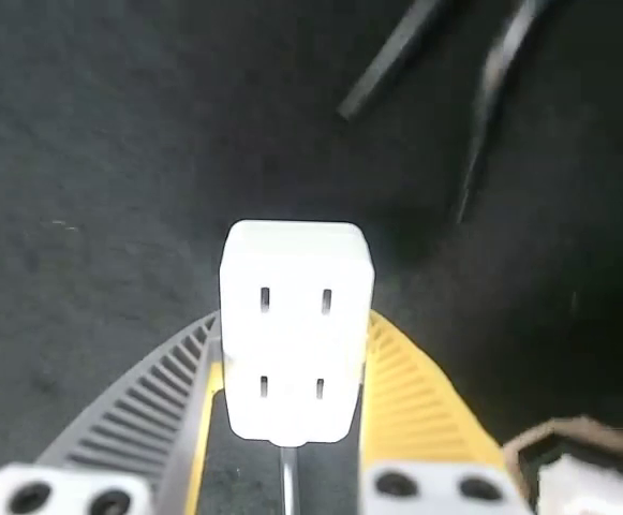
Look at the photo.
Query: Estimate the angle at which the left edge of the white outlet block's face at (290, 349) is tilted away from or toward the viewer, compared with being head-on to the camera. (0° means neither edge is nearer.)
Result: 1 degree toward the viewer
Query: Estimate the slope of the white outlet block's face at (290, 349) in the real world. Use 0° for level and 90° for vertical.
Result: 6 degrees
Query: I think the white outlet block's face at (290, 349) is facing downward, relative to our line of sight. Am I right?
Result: yes
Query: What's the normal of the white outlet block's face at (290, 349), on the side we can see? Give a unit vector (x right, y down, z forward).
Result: x=0.05, y=0.46, z=-0.88
